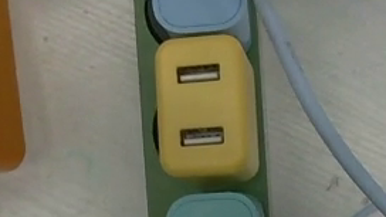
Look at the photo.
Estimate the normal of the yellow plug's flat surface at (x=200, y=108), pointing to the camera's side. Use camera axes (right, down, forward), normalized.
(-0.17, -0.16, -0.97)
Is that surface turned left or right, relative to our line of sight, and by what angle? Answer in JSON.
{"direction": "left", "degrees": 9}
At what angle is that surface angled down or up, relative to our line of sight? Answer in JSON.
{"direction": "up", "degrees": 9}
